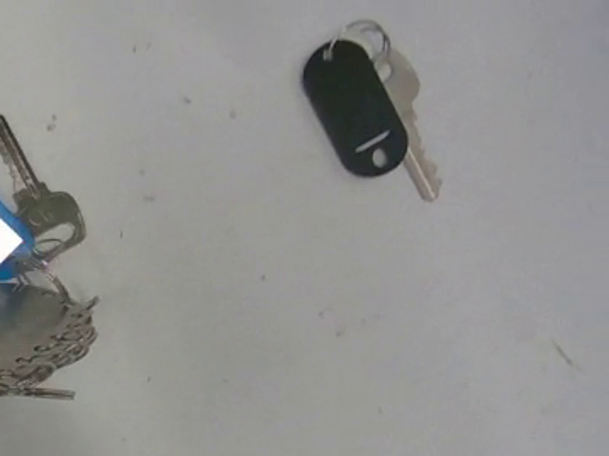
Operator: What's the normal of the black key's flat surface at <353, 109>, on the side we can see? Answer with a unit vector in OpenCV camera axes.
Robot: x=0.45, y=-0.13, z=-0.88
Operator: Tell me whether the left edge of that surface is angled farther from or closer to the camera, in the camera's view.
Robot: closer
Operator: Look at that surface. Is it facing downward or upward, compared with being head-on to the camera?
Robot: up
